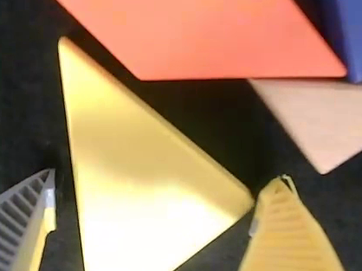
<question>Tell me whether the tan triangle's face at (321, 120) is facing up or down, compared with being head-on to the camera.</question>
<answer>down</answer>
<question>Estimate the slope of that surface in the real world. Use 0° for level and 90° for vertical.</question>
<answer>4°</answer>
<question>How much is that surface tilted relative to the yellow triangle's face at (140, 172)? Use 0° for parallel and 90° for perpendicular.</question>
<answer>7°</answer>
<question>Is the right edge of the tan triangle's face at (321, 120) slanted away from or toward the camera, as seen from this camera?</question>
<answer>away from the camera</answer>
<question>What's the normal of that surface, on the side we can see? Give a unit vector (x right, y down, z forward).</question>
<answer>[0.15, 0.49, -0.86]</answer>
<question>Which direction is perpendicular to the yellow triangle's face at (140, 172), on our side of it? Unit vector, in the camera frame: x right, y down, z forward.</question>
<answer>[0.22, 0.40, -0.89]</answer>
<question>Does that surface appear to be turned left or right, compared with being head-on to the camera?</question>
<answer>right</answer>
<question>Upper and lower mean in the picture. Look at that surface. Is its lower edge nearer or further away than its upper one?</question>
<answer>further away</answer>
